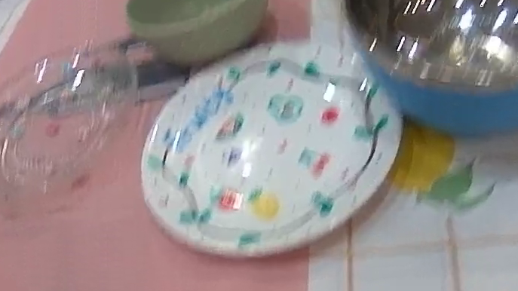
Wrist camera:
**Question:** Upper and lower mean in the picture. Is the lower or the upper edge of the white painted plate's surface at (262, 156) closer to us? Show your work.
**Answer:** Normal (right, down, forward): (-0.26, -0.63, -0.73)
Result: lower

